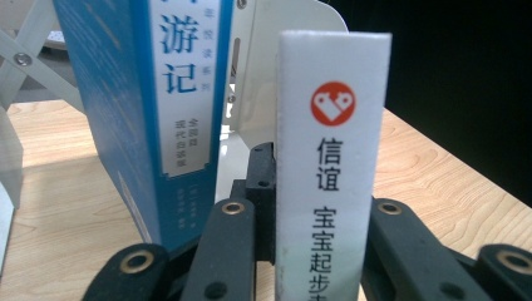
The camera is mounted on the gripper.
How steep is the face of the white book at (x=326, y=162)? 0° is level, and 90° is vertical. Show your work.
Normal (right, down, forward): (-0.04, 0.33, -0.94)
Up: (0.18, -0.76, -0.63)
Result: 71°
